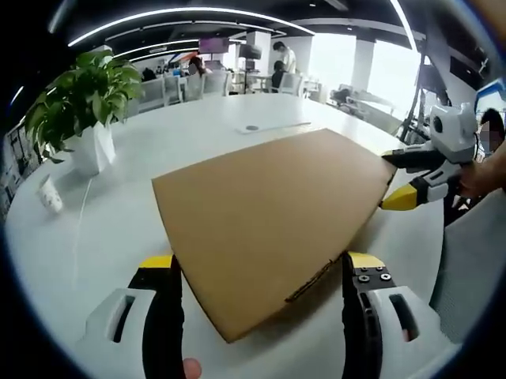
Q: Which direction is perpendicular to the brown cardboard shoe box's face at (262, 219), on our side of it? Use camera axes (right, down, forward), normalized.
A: x=0.05, y=-0.74, z=-0.67
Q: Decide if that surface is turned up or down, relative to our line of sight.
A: up
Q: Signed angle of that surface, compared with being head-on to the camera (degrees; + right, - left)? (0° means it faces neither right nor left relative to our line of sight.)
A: 6
